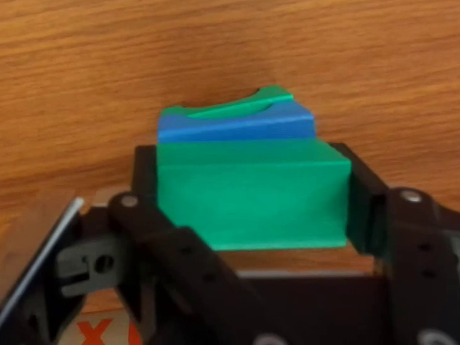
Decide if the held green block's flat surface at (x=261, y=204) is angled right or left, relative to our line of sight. right
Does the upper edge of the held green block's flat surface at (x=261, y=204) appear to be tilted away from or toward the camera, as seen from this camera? toward the camera
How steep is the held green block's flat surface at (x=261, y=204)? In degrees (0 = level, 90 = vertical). 2°
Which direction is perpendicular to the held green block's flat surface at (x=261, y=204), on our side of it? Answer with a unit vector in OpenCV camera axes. x=0.11, y=0.30, z=-0.95
